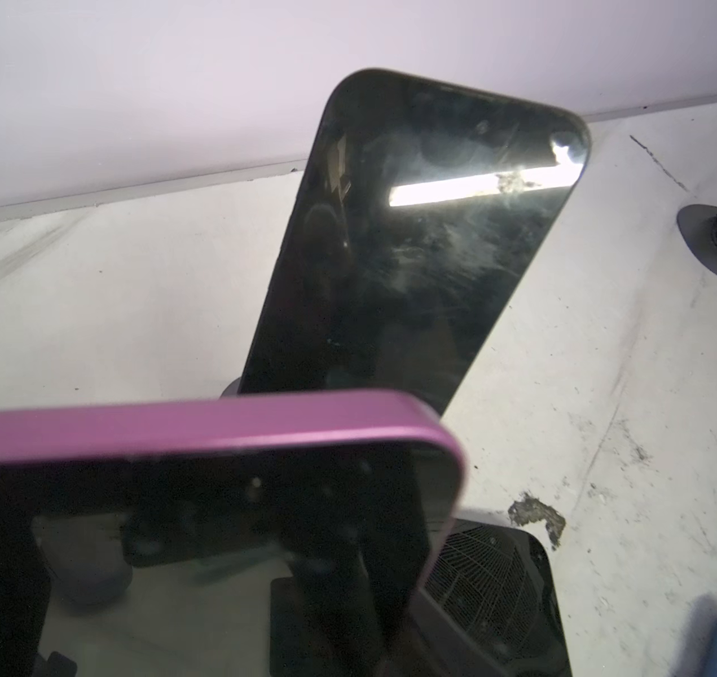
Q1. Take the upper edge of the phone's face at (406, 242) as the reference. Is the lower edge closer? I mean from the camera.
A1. No.

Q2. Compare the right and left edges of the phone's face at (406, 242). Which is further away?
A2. Right.

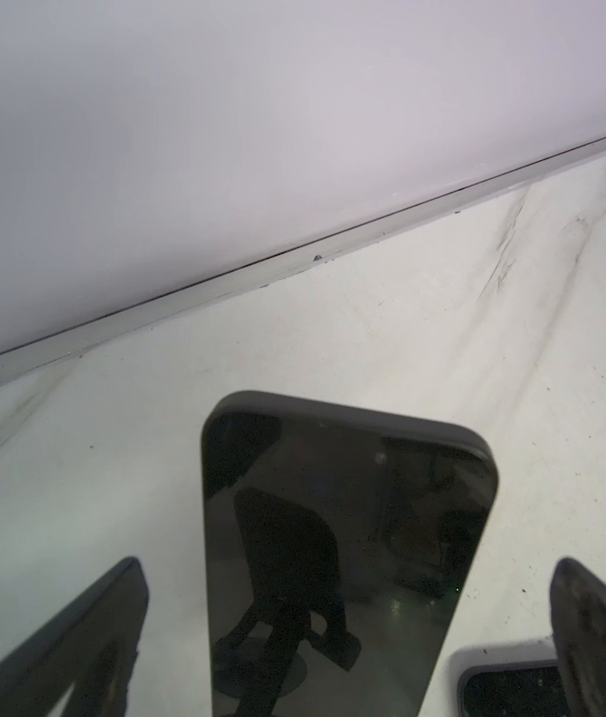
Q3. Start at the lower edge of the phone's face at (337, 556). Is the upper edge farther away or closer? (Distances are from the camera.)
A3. Closer.

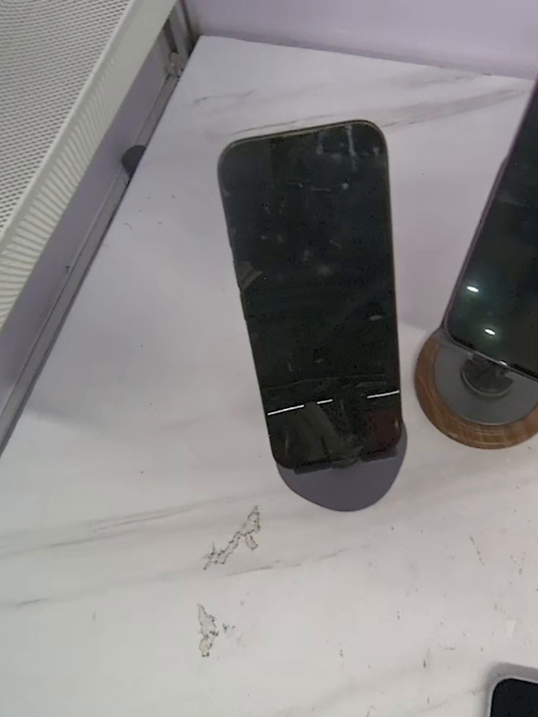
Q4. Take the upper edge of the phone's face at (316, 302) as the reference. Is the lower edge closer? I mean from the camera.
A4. No.

